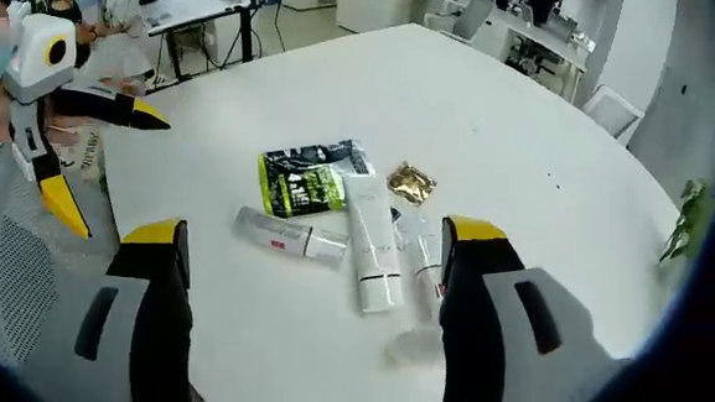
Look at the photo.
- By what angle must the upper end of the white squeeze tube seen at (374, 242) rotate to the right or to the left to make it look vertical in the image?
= turn it 8 degrees right
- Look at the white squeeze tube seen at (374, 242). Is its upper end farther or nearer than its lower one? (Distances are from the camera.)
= farther
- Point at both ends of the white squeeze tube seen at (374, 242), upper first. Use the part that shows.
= (363, 173) and (382, 310)
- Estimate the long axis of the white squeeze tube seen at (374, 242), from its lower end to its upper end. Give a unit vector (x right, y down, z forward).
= [-0.10, -0.77, 0.63]
